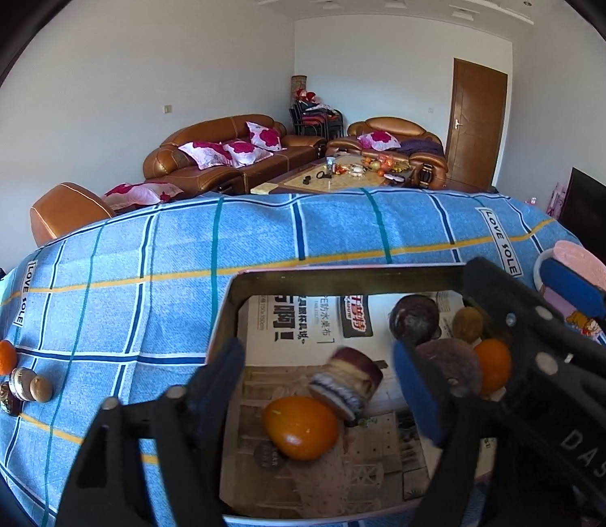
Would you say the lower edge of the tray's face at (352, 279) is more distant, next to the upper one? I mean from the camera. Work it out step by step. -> Normal (right, down, forward): x=0.03, y=0.69, z=-0.72
Result: Yes.
